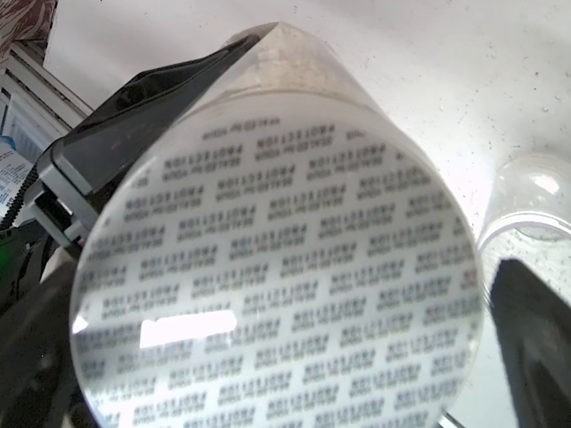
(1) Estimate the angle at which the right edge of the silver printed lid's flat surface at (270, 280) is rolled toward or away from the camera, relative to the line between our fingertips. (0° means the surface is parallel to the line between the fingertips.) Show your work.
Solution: Normal (right, down, forward): (0.06, 0.48, -0.88)
Line between the fingertips: (1.00, 0.01, -0.02)
Result: 4° away from the camera
